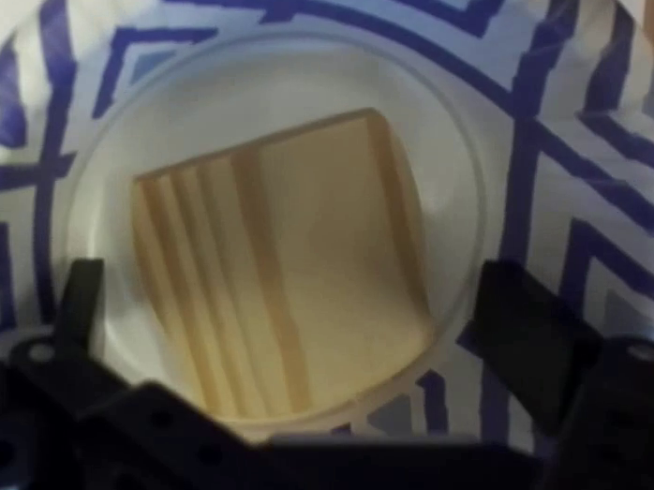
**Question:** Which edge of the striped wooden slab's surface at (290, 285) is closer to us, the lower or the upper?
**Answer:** Upper

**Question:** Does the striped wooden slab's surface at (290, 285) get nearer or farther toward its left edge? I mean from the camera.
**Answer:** Nearer

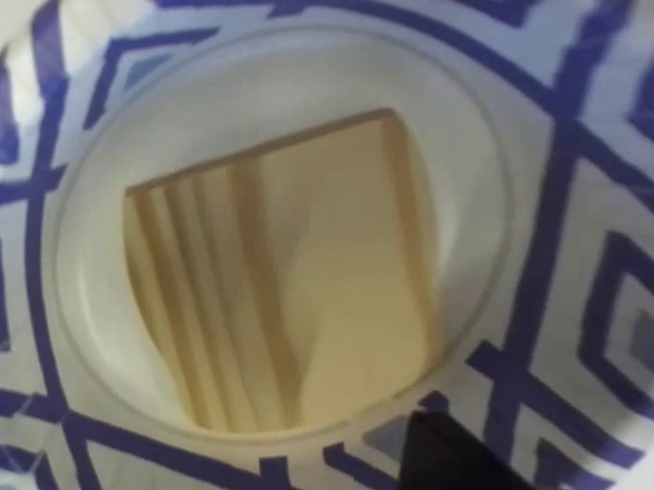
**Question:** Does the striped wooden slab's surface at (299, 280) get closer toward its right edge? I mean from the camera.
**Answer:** No

